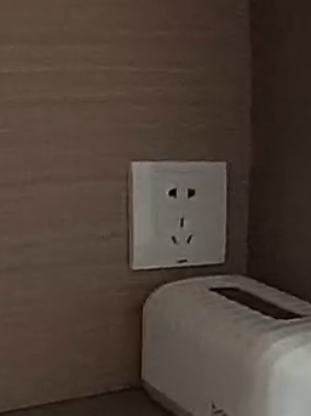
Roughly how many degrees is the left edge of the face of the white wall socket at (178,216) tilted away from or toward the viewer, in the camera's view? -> 30° toward the viewer.
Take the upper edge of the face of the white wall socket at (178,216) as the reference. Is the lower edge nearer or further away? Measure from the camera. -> Further away.
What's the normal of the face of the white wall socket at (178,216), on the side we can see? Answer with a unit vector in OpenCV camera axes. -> [0.47, 0.13, -0.88]
